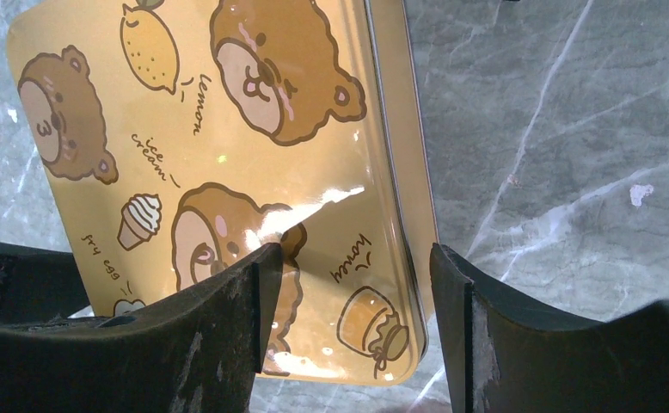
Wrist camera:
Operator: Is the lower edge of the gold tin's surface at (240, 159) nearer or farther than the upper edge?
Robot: Farther.
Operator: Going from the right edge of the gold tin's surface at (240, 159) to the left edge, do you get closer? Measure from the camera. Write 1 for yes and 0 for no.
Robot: 0
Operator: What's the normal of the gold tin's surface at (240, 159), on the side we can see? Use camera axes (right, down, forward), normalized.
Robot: x=-0.43, y=0.28, z=-0.86
